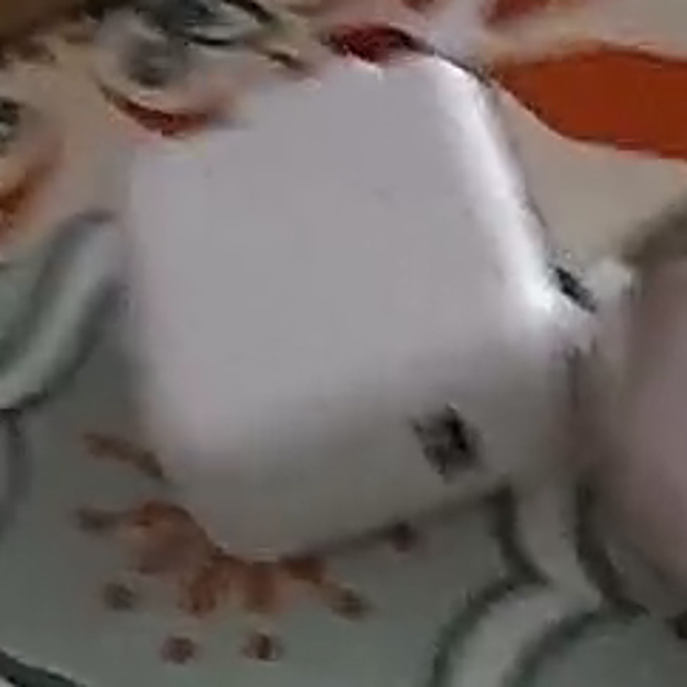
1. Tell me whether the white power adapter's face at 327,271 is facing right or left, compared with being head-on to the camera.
left
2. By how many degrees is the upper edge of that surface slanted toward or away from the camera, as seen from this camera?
35 degrees away from the camera
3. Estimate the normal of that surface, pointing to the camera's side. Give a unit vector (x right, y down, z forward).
x=-0.24, y=-0.52, z=-0.82
